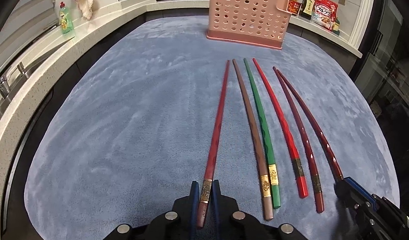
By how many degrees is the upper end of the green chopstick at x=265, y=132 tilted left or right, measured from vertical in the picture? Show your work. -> Ends: upper x=244, y=58; lower x=276, y=208
Result: 12 degrees left
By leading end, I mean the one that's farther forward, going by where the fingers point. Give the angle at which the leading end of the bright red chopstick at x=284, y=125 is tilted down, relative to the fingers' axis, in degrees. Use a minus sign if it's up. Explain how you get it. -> Ends: upper x=253, y=58; lower x=304, y=197
Axis, lower to upper (right, down, forward): x=-0.02, y=-0.76, z=0.65
Fingers: x=-0.01, y=-0.11, z=0.99
Result: -43
